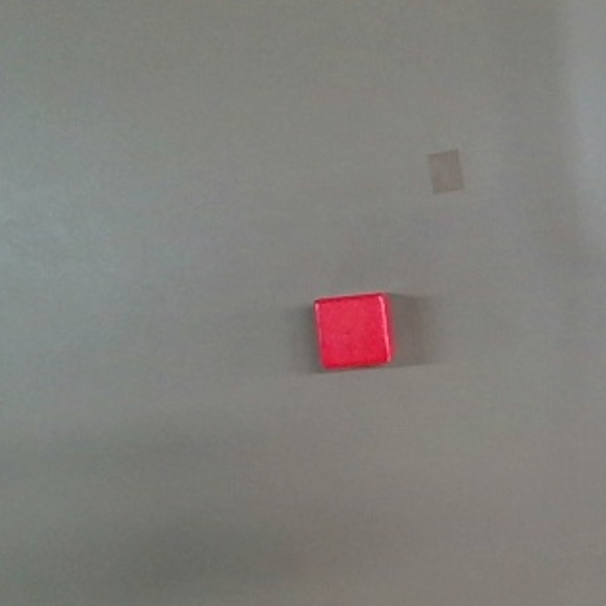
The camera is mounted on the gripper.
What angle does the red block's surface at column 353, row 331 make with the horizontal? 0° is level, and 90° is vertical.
6 deg
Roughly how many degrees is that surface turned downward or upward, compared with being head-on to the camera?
upward by 2 deg
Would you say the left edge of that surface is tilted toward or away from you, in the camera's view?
away from me
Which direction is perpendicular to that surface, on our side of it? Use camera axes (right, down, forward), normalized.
(-0.22, -0.07, -0.97)
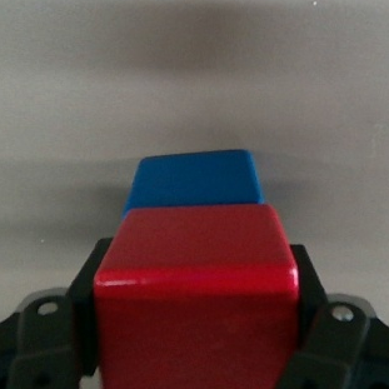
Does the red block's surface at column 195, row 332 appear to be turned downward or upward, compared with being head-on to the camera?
downward
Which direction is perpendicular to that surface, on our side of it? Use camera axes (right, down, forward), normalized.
(-0.04, 0.42, -0.91)
